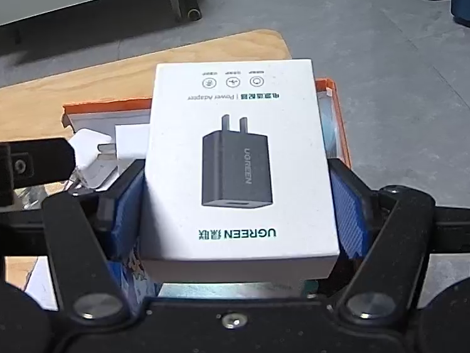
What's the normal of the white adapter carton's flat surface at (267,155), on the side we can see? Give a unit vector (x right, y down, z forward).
(-0.05, -0.52, -0.85)
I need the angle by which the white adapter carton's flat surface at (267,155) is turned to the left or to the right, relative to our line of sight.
0 degrees.
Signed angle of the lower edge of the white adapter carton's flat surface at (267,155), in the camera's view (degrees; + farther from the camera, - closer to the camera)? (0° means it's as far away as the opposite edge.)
-34
